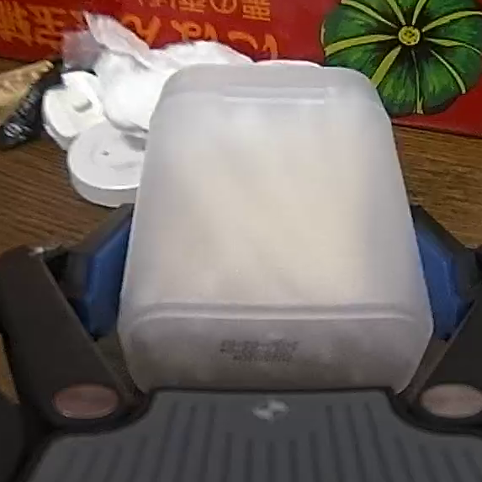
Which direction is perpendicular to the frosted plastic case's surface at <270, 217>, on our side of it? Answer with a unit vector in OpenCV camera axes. x=-0.03, y=-0.64, z=-0.77
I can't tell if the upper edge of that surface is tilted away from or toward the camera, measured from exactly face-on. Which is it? away from the camera
